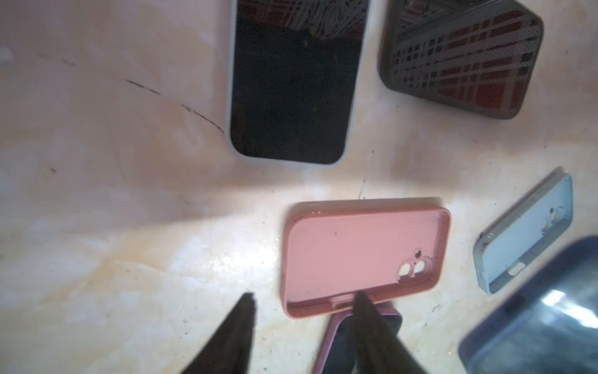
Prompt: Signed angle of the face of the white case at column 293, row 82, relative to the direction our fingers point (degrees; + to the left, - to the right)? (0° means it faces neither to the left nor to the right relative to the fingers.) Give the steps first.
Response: Normal (right, down, forward): (0.32, 0.27, -0.91)
Fingers: (0.01, -0.46, 0.89)
Result: -19

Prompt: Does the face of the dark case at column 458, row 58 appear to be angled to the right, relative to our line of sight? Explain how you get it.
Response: Normal (right, down, forward): (0.33, 0.29, -0.90)
Result: Yes

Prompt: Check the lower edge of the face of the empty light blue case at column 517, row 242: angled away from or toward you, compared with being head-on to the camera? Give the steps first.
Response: Normal (right, down, forward): (0.30, 0.24, -0.92)
Result: Away from me

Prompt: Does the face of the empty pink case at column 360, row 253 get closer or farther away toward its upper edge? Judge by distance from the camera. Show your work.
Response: Normal (right, down, forward): (0.31, 0.25, -0.92)
Result: Closer

